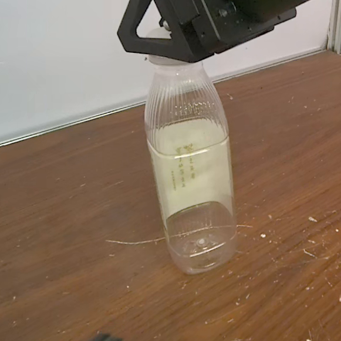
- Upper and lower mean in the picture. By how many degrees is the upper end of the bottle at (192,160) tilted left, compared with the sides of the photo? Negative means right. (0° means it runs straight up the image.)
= 8
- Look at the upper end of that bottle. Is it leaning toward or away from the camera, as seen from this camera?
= Toward
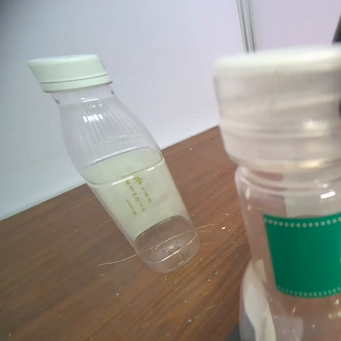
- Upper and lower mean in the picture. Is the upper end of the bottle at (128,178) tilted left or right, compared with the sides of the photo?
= Left
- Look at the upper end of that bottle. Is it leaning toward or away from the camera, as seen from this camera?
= Toward
